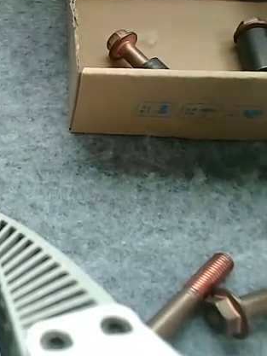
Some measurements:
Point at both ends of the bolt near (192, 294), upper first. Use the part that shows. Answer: (229, 255) and (156, 333)
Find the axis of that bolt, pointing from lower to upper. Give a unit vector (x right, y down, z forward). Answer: (0.63, -0.56, 0.53)
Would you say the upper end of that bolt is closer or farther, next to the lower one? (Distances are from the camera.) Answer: Farther
